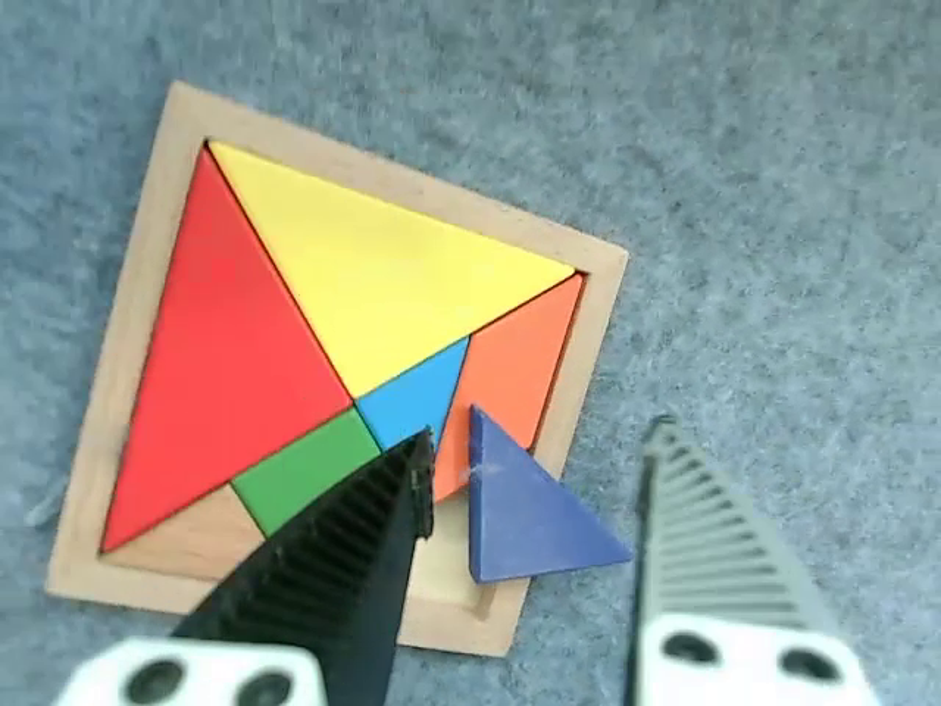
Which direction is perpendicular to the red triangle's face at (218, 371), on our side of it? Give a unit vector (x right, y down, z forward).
x=0.24, y=0.13, z=-0.96
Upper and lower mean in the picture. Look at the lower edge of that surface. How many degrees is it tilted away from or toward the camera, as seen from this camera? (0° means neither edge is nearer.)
away from the camera by 9 degrees
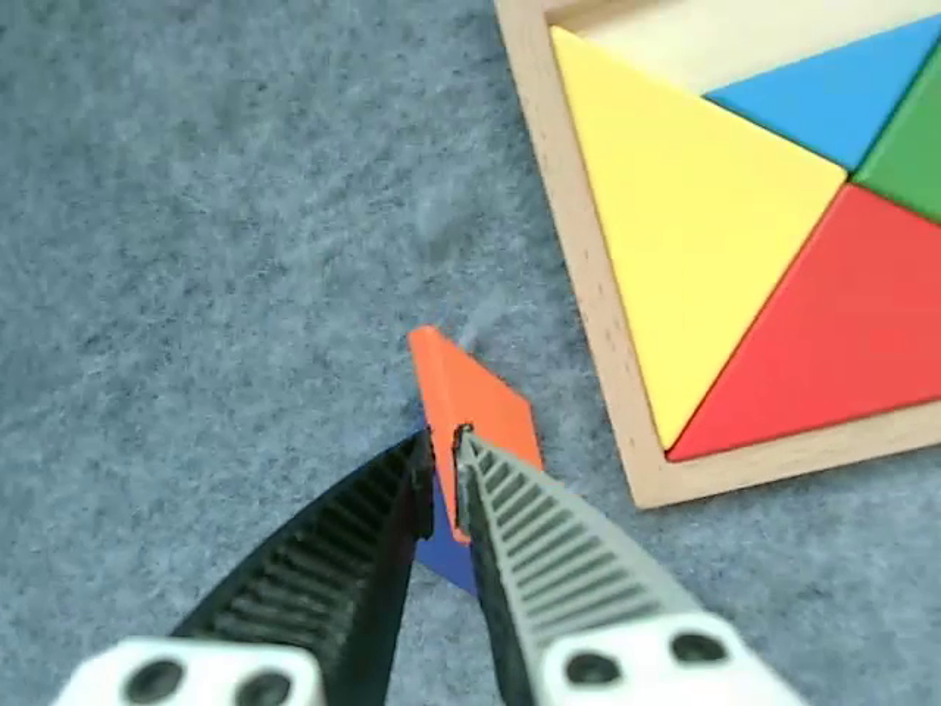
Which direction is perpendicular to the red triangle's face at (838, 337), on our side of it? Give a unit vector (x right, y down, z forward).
x=-0.17, y=0.17, z=-0.97
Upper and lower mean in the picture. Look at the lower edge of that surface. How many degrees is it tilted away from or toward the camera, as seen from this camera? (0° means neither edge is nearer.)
away from the camera by 9 degrees
